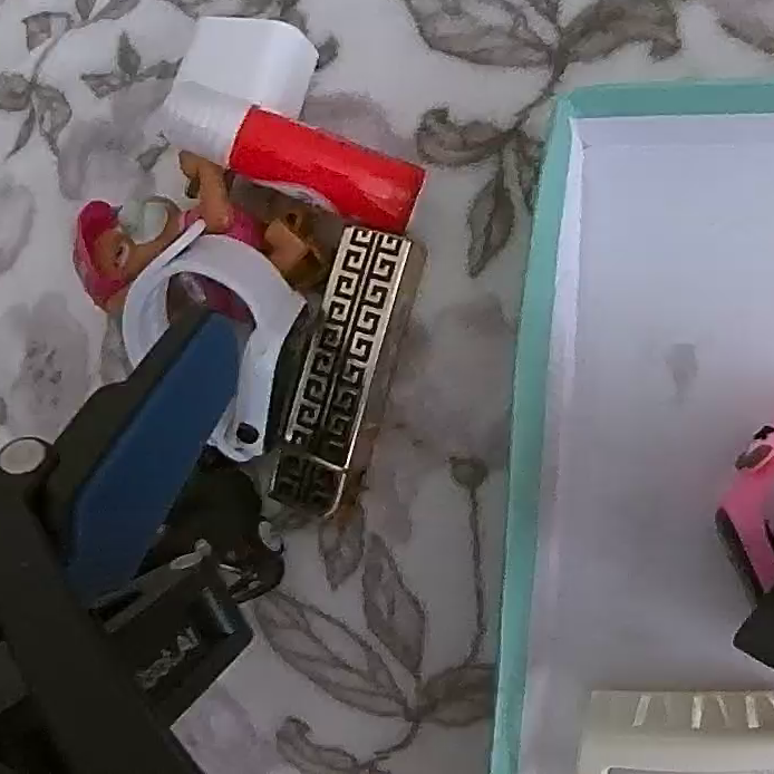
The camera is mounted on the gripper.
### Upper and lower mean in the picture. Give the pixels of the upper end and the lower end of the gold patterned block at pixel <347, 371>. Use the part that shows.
<389, 232> and <308, 510>

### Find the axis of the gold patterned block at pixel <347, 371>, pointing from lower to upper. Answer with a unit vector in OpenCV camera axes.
x=0.28, y=-0.96, z=-0.04

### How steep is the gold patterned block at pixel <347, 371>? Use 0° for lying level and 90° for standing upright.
0°

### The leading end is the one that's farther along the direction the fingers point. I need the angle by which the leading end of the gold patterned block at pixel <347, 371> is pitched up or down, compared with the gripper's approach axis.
52° up

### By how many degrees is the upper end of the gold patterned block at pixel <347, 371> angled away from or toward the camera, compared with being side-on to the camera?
2° toward

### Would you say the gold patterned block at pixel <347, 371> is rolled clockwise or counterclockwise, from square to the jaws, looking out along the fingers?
Clockwise

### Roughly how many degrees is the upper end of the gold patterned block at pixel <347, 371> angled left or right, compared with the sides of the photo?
16° right

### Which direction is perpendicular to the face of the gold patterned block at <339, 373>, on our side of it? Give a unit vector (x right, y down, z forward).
x=-0.32, y=-0.04, z=-0.95

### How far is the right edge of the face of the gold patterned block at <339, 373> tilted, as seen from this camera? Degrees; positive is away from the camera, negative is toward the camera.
-23

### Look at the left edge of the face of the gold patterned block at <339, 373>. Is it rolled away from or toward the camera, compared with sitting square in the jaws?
Away

